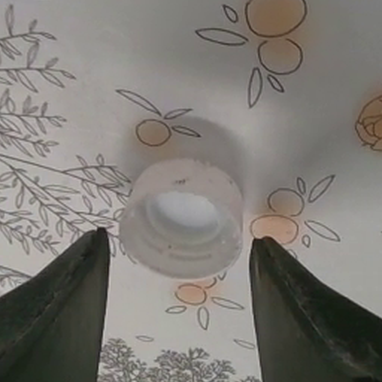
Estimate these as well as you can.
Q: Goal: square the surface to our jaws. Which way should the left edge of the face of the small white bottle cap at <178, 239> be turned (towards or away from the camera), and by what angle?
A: turn it 1° away from the camera
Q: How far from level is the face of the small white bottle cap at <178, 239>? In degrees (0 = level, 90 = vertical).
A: 37°
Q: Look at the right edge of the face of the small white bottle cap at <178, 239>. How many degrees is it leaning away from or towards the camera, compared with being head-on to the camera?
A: 0°
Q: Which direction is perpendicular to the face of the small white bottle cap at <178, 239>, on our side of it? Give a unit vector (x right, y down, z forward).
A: (0.03, 0.05, -1.00)
